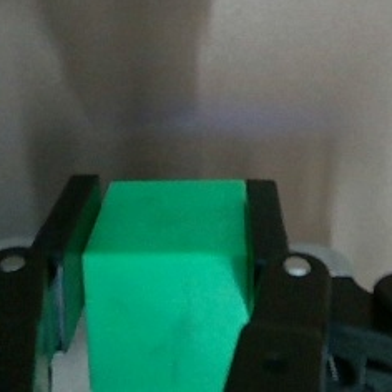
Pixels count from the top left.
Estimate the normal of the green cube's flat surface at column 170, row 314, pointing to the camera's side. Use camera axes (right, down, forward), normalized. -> [-0.03, 0.45, -0.89]
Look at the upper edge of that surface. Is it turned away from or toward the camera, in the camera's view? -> Toward the camera.
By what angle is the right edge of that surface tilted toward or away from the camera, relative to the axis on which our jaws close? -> 0 degrees.
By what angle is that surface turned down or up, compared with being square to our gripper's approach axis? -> 5 degrees down.
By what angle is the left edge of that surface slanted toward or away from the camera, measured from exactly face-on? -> 4 degrees away from the camera.
